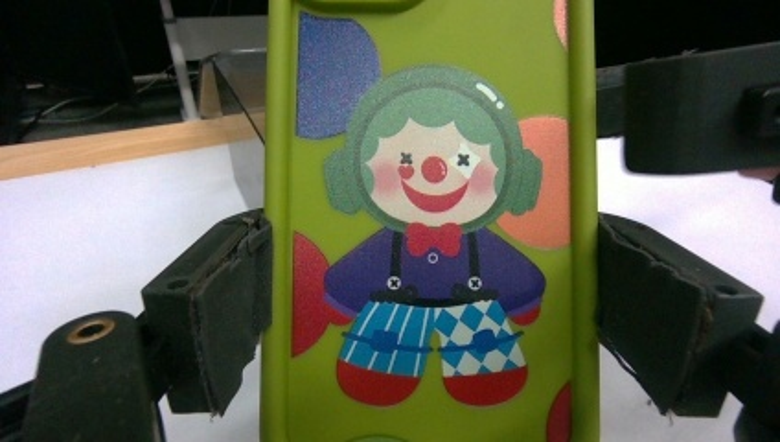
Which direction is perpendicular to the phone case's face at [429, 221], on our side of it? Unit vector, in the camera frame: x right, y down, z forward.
(-0.01, -0.06, -1.00)
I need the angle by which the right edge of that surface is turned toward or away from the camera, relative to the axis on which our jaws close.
toward the camera by 1 degree
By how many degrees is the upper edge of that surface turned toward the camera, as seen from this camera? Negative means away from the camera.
-4
